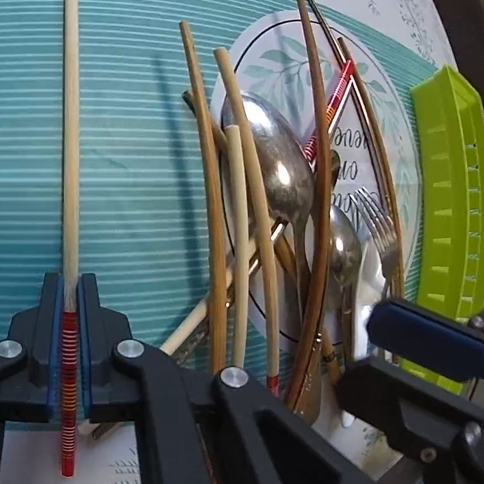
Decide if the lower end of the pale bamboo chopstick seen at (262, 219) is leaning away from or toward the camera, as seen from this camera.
Away from the camera

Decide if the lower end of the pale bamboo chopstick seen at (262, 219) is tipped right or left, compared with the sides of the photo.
Right

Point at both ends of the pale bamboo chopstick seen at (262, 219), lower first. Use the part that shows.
(271, 395) and (218, 48)

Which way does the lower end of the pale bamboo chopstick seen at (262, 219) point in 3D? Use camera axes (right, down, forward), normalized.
[0.17, 0.95, 0.27]

